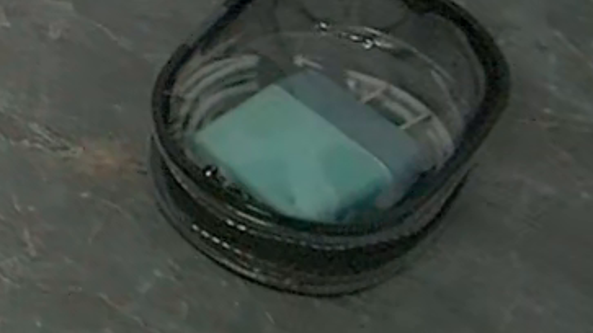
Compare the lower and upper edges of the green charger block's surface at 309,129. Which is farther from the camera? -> upper
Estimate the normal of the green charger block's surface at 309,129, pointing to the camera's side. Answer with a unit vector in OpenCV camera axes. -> (0.08, -0.54, -0.84)
